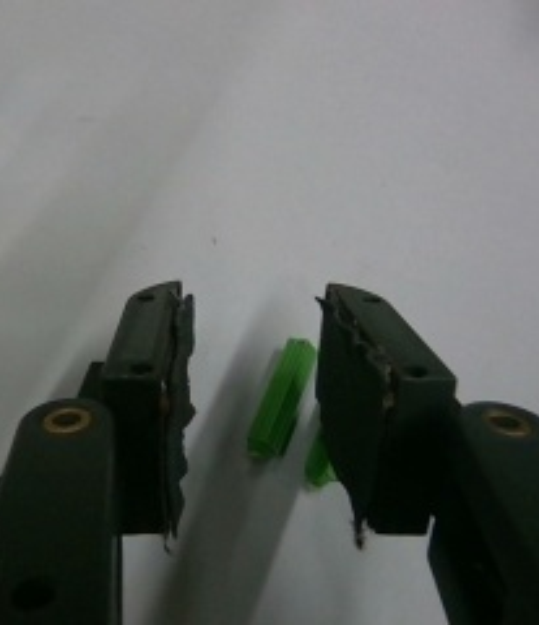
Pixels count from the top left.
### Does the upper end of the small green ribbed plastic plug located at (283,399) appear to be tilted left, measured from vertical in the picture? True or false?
false

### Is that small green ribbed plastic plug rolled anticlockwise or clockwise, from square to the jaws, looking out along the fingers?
clockwise

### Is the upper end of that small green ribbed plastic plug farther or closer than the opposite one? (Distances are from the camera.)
farther

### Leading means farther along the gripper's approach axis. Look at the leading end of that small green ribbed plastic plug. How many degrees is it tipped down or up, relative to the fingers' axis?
42° up

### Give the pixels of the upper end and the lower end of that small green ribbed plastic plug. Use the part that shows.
(303,339) and (262,459)

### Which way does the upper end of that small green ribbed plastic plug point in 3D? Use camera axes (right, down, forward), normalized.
(0.31, -0.80, 0.52)

